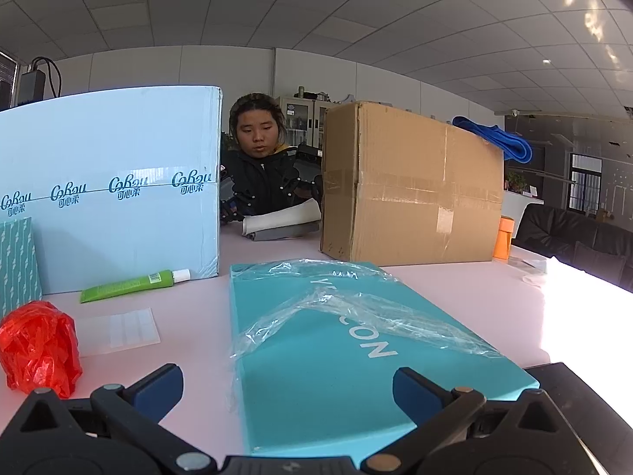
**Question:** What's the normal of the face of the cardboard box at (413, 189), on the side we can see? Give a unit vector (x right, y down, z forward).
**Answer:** x=0.41, y=0.19, z=-0.89

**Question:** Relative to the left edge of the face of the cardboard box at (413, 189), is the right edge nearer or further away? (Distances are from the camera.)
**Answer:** further away

